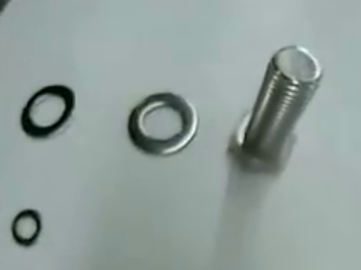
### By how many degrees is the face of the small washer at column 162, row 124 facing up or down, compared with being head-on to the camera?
Up by 30°.

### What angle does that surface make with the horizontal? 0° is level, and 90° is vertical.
1°.

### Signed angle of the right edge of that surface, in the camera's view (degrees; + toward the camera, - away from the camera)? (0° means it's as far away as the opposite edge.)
5

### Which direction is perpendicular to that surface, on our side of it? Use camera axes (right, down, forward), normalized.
x=-0.02, y=-0.47, z=-0.88

